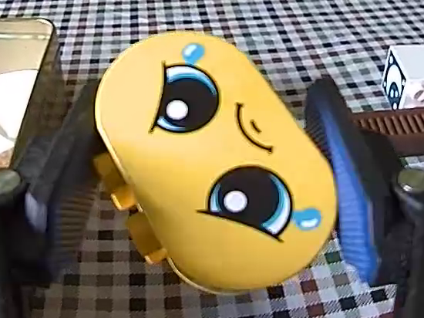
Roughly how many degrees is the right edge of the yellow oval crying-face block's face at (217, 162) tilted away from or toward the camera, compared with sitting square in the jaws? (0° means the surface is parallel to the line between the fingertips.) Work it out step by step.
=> Normal (right, down, forward): [0.04, -0.27, -0.96]
Line between the fingertips: [1.00, 0.00, 0.02]
Result: 1 degree away
